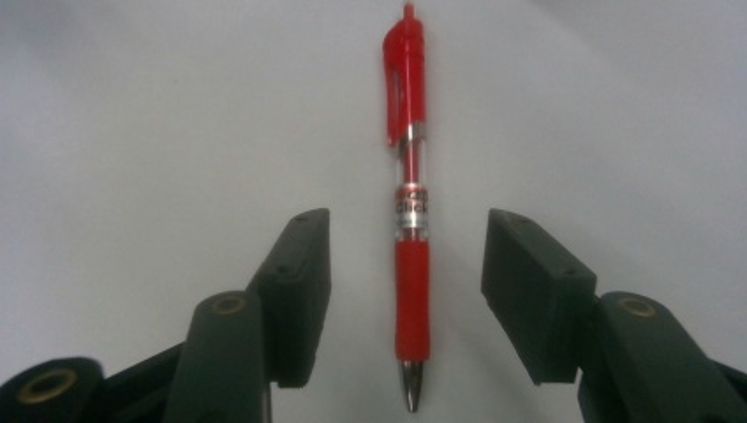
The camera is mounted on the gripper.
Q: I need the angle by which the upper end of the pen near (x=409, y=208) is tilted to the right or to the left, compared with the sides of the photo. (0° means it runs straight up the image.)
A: left by 2°
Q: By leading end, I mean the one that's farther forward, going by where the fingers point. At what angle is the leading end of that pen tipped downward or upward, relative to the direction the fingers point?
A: up by 59°
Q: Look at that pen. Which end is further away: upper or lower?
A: upper
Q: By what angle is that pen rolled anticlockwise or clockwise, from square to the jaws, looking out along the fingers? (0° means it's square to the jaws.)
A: anticlockwise by 1°
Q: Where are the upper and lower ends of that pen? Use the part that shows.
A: (x=401, y=4) and (x=416, y=411)
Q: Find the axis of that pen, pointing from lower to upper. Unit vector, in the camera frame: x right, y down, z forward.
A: [-0.01, -0.97, 0.23]
